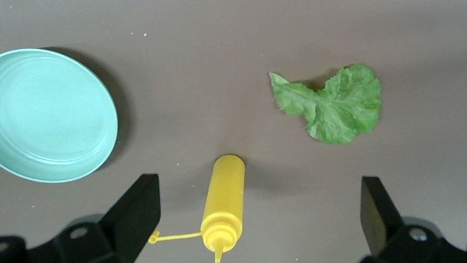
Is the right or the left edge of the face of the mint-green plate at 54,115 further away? Left.
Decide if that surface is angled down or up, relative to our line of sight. Down.
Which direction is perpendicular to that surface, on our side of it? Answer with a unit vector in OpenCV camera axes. [-0.11, 0.46, -0.88]
